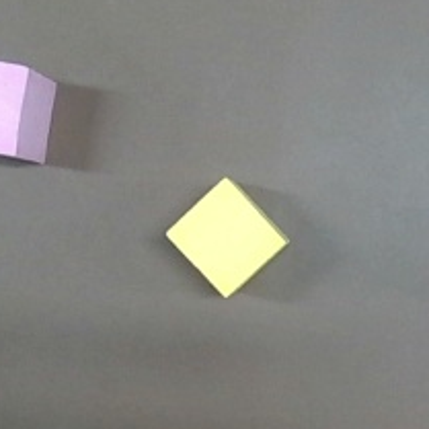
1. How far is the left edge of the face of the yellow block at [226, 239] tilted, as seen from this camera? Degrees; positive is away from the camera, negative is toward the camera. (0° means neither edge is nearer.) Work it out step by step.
Normal (right, down, forward): x=-0.16, y=-0.04, z=-0.99
Result: 8
